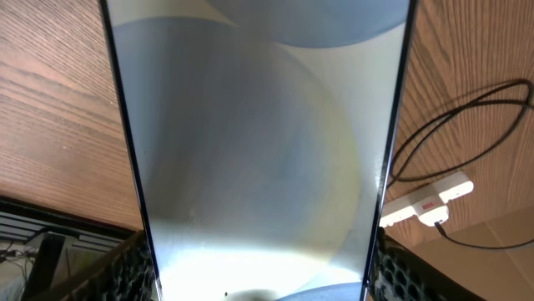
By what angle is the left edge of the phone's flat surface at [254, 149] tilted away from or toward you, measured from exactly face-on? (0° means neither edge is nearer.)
away by 3°
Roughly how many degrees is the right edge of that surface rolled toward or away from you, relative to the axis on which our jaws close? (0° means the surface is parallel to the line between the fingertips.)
0°
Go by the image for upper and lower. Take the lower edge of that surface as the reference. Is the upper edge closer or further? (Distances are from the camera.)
closer
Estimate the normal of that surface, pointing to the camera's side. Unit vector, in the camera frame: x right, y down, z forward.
(0.00, 0.38, -0.93)
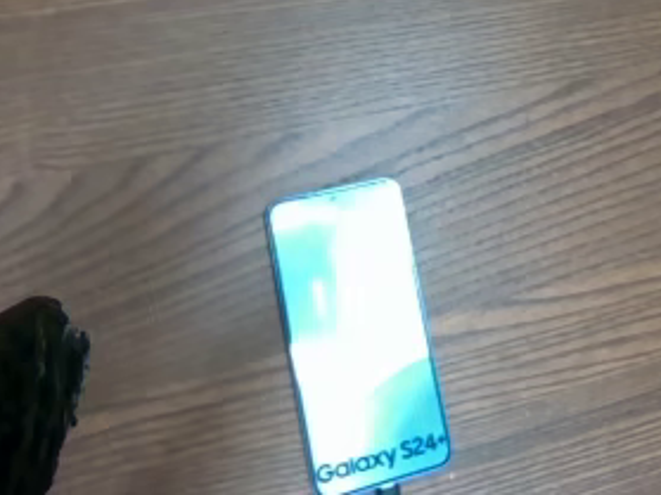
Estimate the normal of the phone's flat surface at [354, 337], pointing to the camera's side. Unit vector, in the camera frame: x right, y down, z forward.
(0.07, -0.02, -1.00)
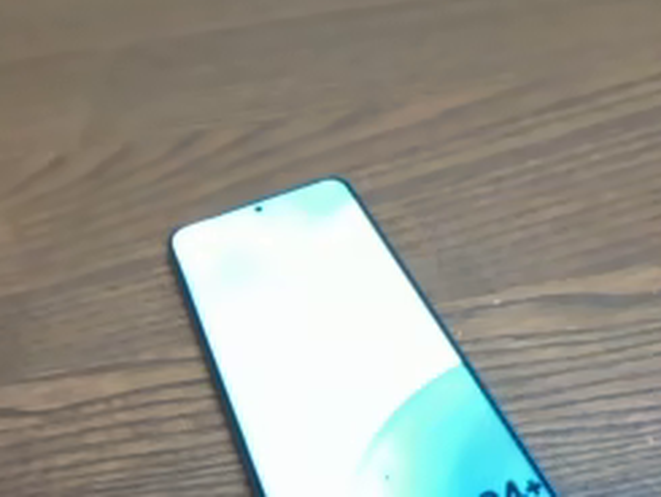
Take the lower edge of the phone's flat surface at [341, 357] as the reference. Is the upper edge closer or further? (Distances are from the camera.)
further
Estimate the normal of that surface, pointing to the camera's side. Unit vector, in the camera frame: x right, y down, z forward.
(-0.07, -0.71, -0.70)
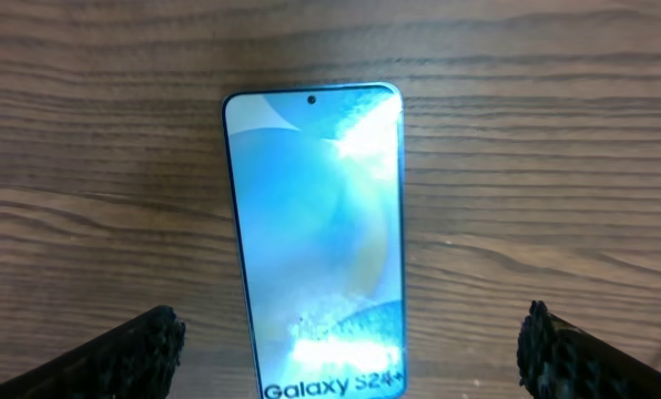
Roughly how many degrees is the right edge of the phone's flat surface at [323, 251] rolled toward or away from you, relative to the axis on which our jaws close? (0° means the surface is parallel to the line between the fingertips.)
away by 8°
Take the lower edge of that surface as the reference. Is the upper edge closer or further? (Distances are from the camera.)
closer
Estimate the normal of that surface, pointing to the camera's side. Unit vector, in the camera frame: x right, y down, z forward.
(0.07, 0.20, -0.98)
